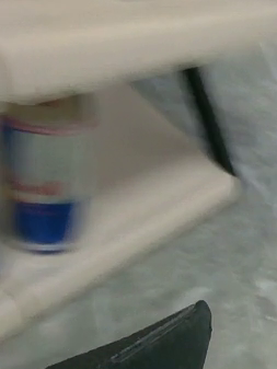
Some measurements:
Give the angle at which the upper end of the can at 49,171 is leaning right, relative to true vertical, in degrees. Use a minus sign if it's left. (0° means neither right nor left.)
4

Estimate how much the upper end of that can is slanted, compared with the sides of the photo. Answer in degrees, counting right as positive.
5

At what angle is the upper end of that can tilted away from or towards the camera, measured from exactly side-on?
towards by 46 degrees

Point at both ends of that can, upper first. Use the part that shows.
56,86 and 43,252

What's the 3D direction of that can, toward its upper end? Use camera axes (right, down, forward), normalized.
(0.20, -0.69, -0.70)

